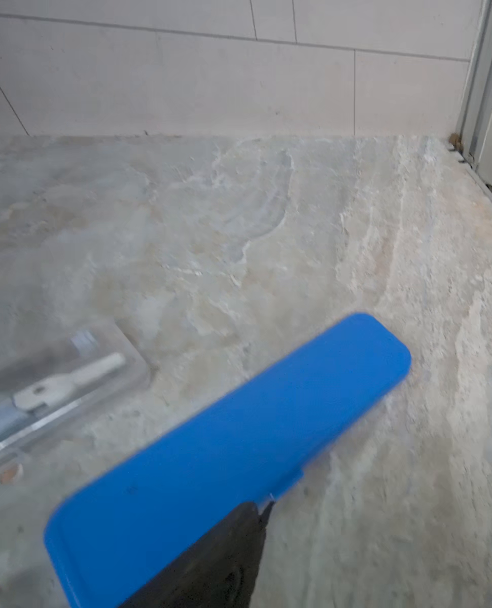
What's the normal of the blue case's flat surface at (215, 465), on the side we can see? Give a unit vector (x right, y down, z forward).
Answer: [-0.19, -0.69, -0.70]
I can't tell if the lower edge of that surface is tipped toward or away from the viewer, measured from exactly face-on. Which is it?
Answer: Toward
